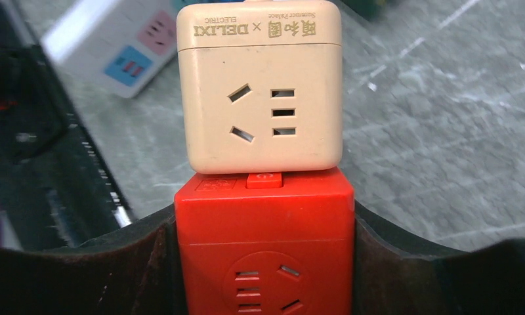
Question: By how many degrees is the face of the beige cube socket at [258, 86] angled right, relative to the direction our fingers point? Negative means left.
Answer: 2

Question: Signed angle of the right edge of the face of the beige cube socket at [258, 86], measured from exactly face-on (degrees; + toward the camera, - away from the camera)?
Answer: 4

